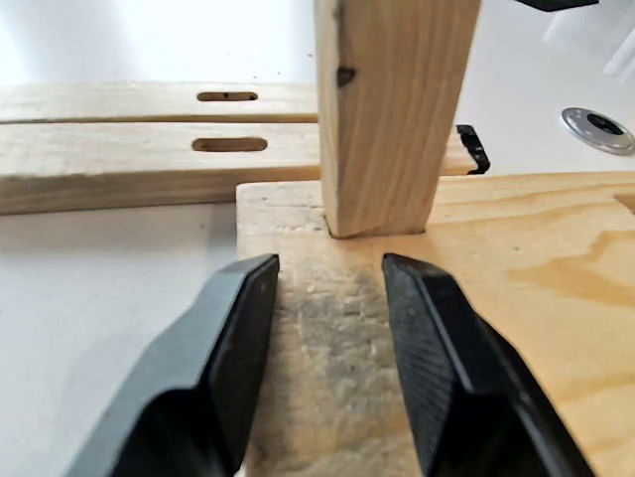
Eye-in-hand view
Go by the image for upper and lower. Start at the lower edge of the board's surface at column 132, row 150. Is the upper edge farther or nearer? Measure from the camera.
farther
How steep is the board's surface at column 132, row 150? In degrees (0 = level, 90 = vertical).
0°
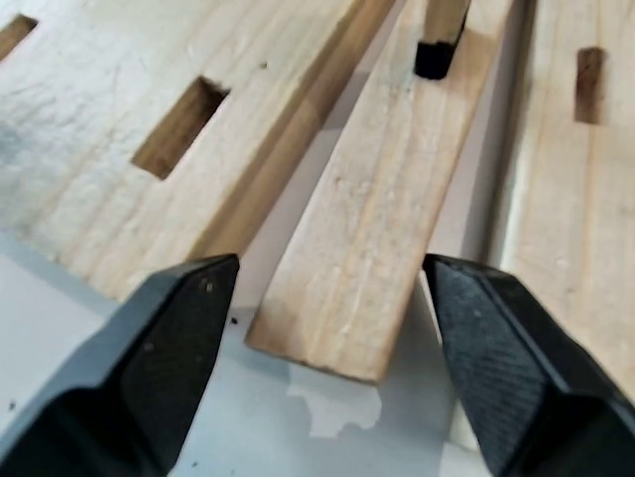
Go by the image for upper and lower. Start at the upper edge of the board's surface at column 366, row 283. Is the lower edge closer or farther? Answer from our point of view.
closer
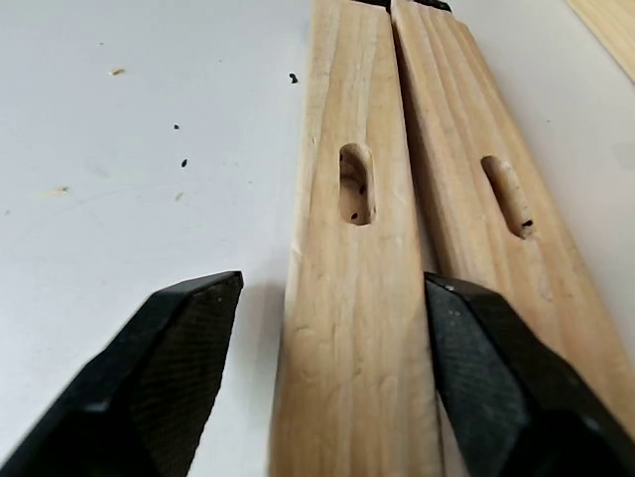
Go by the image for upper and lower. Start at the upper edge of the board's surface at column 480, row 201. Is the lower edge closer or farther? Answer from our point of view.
closer
